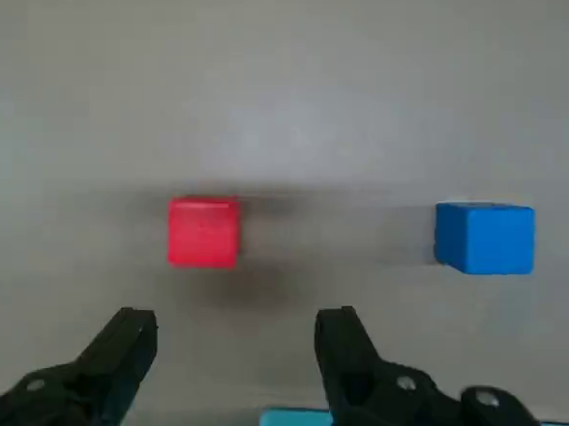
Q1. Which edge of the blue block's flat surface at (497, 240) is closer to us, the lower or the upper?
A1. Upper.

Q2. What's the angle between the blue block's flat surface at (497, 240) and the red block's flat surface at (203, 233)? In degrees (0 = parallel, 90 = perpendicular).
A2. 3°.

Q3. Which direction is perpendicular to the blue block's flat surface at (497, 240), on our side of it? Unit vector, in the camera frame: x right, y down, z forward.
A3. x=0.01, y=0.08, z=-1.00

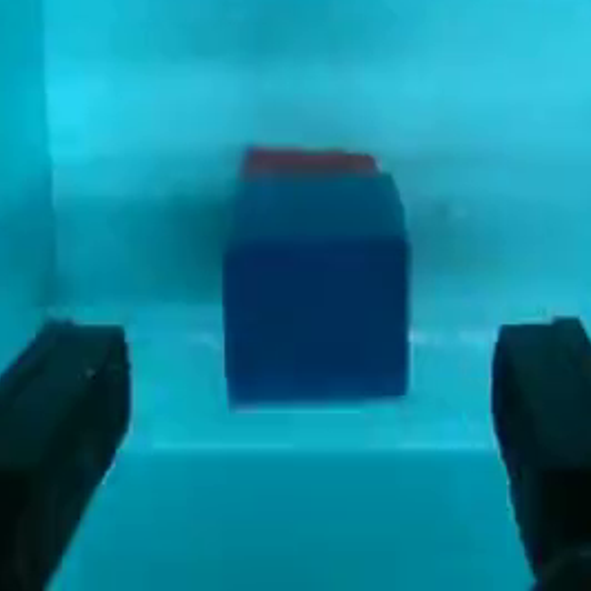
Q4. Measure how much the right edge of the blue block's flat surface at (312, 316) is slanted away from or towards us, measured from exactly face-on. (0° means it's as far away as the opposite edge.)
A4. 1° away.

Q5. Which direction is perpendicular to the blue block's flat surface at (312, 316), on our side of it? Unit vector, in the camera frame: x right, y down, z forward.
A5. x=0.00, y=0.43, z=-0.90

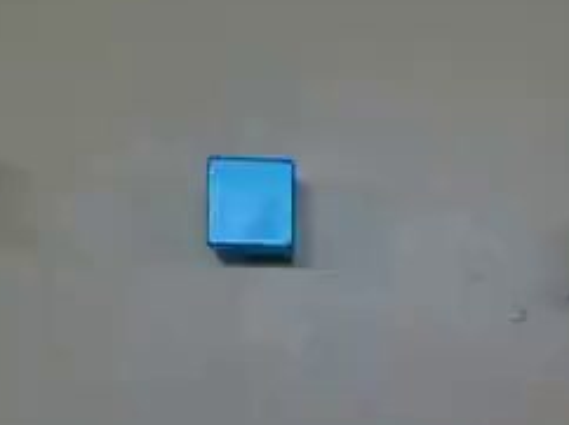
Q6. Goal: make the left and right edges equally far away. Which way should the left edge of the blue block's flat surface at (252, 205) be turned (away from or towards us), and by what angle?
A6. Turn it 7° towards us.

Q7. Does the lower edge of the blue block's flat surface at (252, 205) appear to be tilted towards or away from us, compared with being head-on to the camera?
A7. Towards.

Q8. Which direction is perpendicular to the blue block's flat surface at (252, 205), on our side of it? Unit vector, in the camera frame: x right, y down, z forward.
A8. x=-0.09, y=-0.20, z=-0.98

